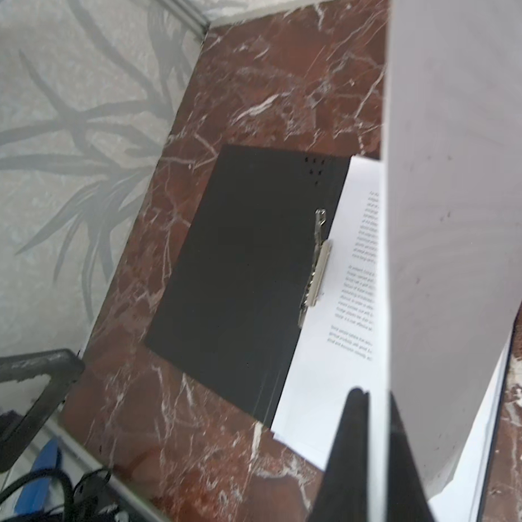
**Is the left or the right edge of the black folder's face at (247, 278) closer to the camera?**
the right edge

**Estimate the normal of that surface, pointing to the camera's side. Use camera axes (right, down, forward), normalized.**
(-0.66, -0.22, -0.72)

